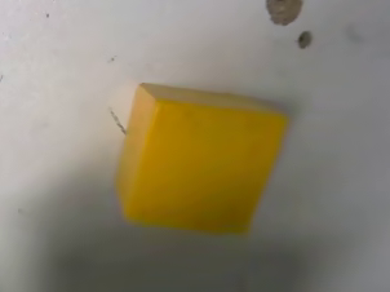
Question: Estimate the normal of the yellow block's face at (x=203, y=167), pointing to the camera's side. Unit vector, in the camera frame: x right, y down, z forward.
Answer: [0.24, 0.22, -0.95]

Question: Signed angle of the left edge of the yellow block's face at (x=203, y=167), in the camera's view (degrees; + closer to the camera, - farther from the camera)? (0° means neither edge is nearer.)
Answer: 15

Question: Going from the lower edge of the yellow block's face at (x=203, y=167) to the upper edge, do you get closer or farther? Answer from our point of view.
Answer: closer

